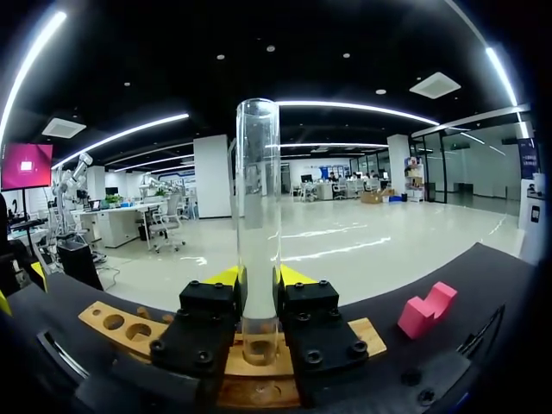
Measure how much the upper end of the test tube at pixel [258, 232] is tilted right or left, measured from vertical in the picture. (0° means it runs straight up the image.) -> 1° right
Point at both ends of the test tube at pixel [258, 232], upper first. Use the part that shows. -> [261, 98] and [258, 364]
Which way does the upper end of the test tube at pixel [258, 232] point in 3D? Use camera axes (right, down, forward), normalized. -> x=0.01, y=-1.00, z=0.00
